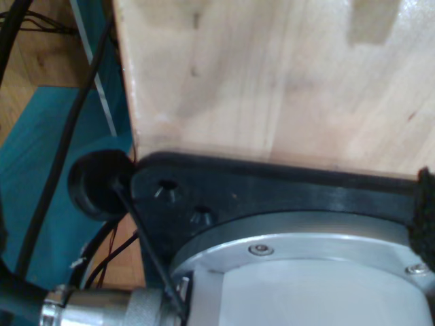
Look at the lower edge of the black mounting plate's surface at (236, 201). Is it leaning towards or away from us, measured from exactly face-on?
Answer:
Away from us.
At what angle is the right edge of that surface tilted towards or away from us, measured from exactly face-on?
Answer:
Towards us by 8°.
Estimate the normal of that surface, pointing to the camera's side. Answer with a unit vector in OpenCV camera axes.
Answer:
(-0.11, 0.73, -0.68)
